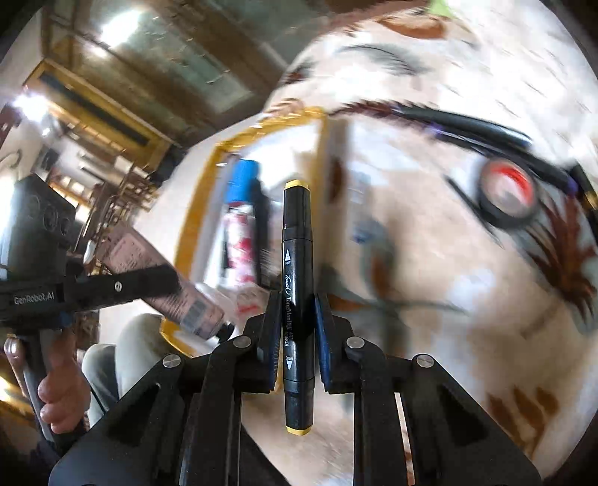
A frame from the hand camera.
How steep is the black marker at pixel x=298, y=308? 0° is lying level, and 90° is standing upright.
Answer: 6 degrees
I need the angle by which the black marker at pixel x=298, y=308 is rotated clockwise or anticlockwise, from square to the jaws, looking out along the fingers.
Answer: anticlockwise by 1 degree
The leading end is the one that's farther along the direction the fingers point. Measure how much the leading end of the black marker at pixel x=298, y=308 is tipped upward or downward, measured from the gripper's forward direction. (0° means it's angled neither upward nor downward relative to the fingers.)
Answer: upward by 59 degrees
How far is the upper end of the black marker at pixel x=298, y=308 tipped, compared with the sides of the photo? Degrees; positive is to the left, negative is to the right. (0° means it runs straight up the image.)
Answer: 0
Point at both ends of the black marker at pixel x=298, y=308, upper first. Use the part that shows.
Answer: x=297, y=179 and x=299, y=435
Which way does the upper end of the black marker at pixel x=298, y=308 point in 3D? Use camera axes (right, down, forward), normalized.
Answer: (-0.01, -0.96, 0.28)
